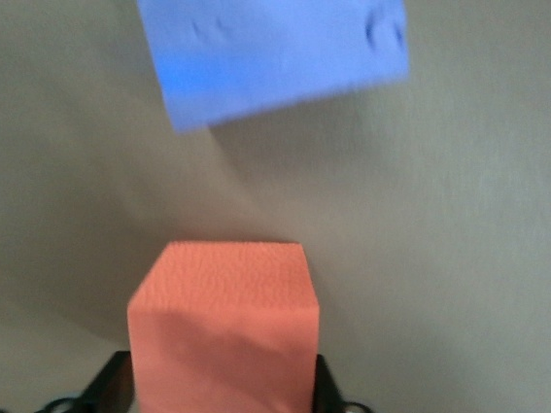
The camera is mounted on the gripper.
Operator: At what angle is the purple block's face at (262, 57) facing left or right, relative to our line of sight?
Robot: Right by 1°
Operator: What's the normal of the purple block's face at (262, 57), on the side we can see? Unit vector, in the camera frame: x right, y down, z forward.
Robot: x=0.05, y=0.27, z=-0.96
